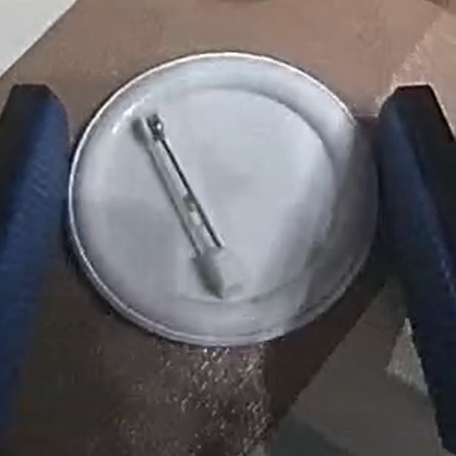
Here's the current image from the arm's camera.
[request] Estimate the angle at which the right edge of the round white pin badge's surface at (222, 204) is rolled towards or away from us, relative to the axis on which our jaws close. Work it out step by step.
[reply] Normal (right, down, forward): [-0.02, -0.17, -0.98]
Line between the fingertips: [1.00, 0.00, 0.00]
Result: 1 degree towards us
